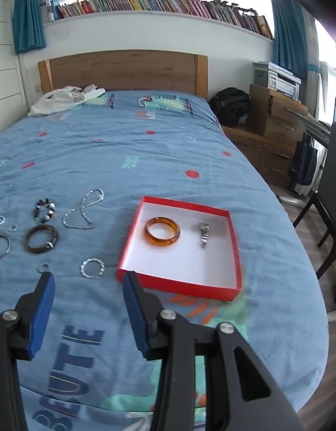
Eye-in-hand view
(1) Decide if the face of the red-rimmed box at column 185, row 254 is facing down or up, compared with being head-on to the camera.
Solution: Up.
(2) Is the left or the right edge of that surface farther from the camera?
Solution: Right.
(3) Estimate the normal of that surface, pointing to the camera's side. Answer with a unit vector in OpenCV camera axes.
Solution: (0.13, -0.75, -0.64)
